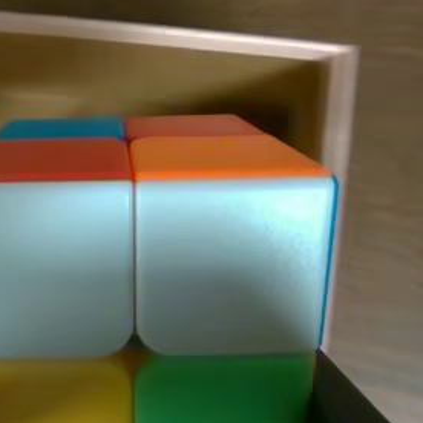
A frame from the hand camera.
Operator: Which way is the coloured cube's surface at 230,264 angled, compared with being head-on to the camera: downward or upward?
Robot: Downward.
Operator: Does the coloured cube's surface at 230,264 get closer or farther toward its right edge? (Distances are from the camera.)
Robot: Farther.
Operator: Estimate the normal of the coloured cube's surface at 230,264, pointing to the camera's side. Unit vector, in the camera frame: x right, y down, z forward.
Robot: x=0.16, y=0.33, z=-0.93
